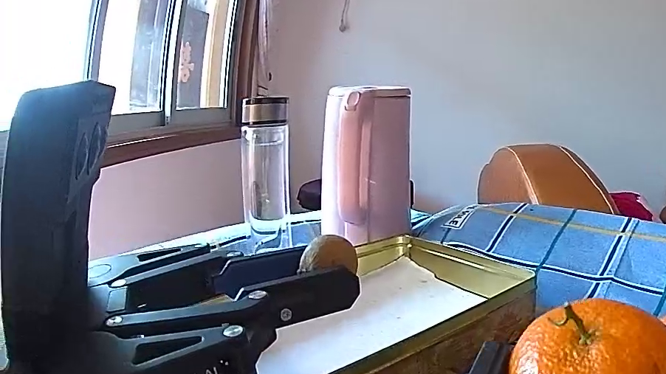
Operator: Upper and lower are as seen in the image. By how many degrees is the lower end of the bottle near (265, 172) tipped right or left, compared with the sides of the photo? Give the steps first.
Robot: Ends: lower (271, 248); upper (264, 96)
Result: right by 3°
